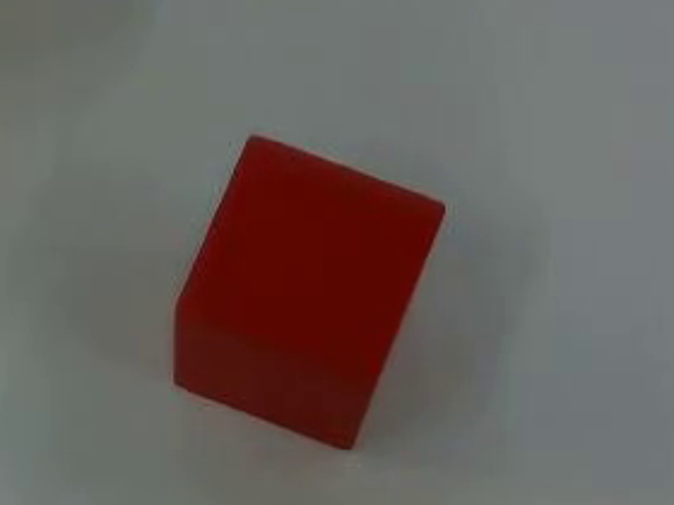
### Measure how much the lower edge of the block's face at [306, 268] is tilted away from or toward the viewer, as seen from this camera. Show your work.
Normal (right, down, forward): [0.11, -0.43, -0.90]
Result: toward by 25 deg

